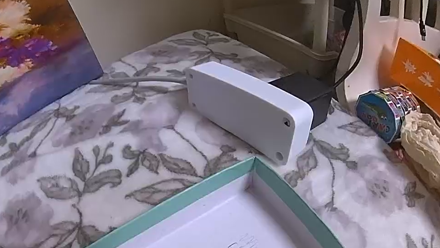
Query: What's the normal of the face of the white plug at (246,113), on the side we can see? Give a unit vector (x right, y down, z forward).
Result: [-0.70, 0.37, -0.62]
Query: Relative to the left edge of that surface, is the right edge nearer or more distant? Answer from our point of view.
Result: Nearer
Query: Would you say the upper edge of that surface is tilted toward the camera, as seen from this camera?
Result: Yep
